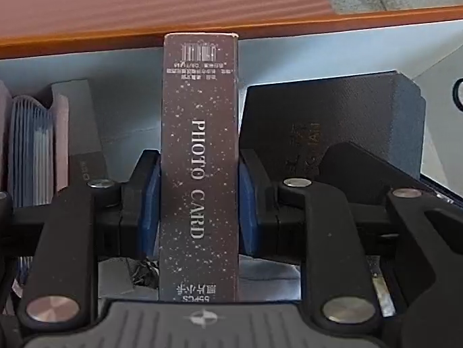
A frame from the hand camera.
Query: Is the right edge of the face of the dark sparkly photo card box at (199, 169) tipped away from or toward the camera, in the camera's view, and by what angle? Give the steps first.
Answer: Normal (right, down, forward): (0.06, -0.06, -1.00)
Result: 0 degrees
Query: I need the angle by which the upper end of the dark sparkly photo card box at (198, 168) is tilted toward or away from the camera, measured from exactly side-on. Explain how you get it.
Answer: Ends: upper (193, 32); lower (204, 303)
Axis, lower to upper (right, down, forward): (-0.05, -1.00, 0.05)
Result: Away from the camera by 4 degrees
